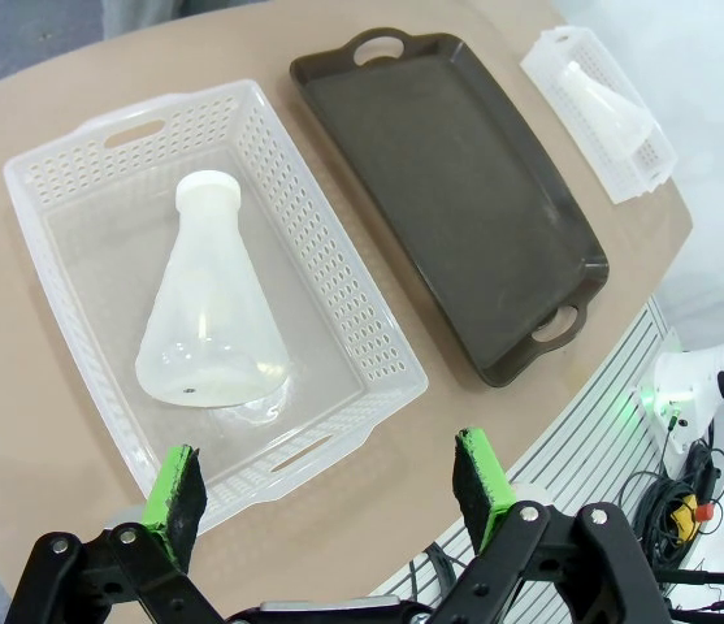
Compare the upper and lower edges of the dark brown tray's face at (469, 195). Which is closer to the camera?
the lower edge
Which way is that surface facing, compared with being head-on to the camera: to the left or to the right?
to the right
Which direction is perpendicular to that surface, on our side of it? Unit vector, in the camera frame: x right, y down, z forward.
x=0.41, y=-0.23, z=-0.88
